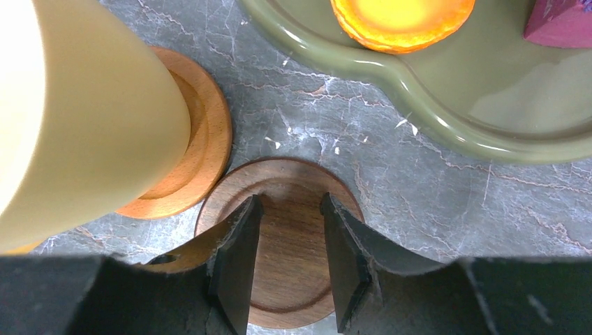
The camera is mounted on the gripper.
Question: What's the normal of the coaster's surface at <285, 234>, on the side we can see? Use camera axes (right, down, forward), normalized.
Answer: [-0.03, 0.06, -1.00]

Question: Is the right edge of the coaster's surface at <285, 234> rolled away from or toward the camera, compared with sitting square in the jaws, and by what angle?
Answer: Toward by 2 deg

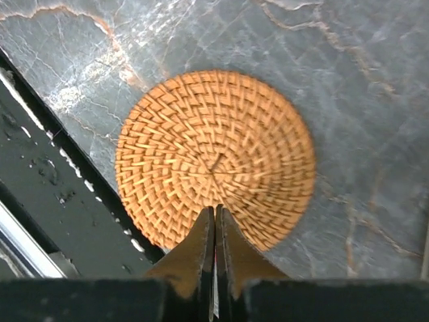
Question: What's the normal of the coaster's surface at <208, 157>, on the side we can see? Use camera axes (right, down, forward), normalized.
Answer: [-0.08, 0.21, -0.98]

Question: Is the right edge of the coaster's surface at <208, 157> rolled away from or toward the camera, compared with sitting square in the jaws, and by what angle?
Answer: Toward by 4 deg

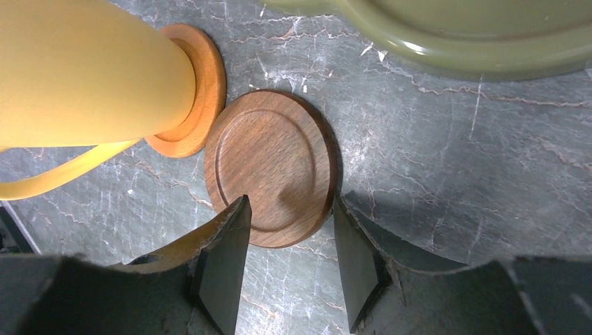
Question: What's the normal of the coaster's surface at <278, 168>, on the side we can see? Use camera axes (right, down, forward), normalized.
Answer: [-0.49, 0.04, -0.87]

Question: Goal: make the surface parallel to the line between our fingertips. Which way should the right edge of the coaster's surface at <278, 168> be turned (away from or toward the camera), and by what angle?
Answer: Turn it away from the camera by 29 deg

